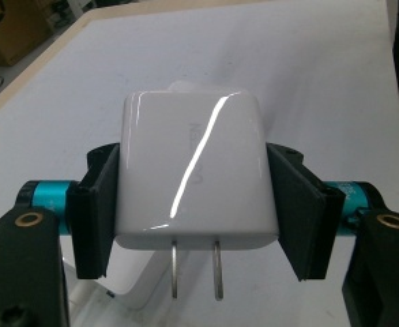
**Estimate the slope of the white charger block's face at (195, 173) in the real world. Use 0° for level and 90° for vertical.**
22 degrees

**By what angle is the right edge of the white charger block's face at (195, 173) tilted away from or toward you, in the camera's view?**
5 degrees away

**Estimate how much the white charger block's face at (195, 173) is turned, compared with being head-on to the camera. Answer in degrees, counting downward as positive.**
-23

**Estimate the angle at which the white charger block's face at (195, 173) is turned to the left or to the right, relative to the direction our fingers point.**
2 degrees left

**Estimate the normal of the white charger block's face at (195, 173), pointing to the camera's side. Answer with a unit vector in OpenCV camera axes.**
(0.09, -0.43, -0.90)

